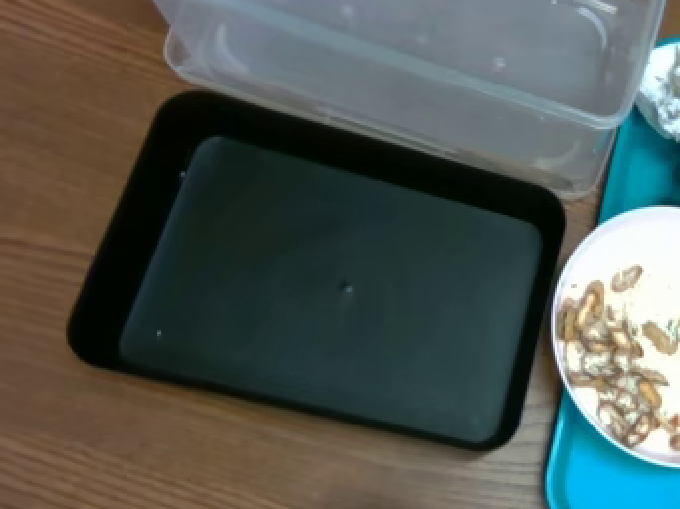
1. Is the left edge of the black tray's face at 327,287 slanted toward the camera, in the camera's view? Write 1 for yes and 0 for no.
0
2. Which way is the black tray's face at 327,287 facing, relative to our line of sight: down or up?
up
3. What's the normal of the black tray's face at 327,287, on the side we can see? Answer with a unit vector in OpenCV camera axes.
x=-0.15, y=-0.35, z=-0.93
